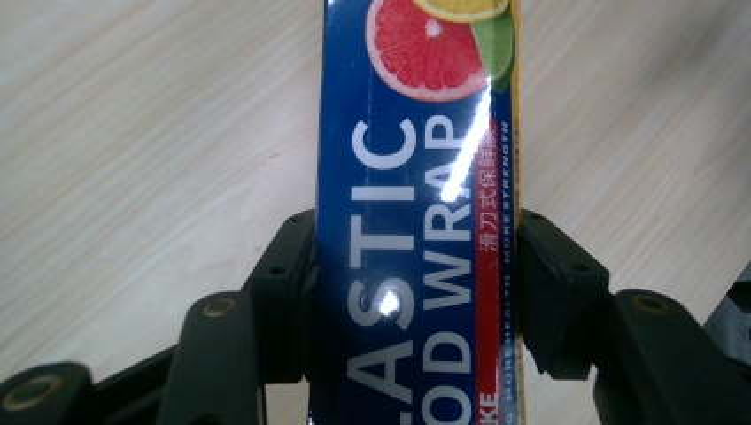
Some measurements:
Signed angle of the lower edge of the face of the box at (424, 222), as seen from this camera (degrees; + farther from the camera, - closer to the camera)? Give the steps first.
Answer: Normal (right, down, forward): [-0.08, -0.13, -0.99]
Result: -6
